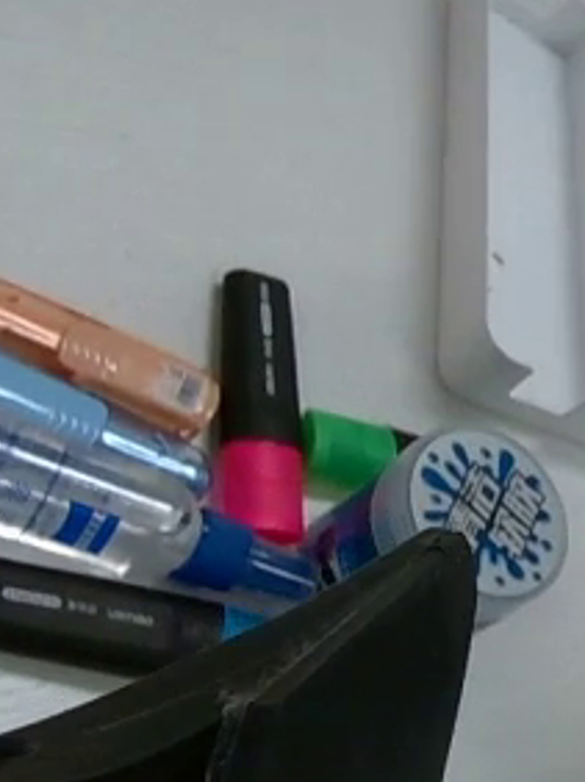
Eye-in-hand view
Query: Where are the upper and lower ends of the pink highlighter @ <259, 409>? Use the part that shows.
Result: <258, 270> and <260, 547>
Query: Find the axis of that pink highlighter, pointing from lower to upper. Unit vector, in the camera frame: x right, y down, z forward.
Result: x=-0.01, y=-0.85, z=0.53
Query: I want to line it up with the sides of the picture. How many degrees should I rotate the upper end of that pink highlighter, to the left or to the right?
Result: 0°
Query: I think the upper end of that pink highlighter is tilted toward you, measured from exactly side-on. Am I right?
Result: no
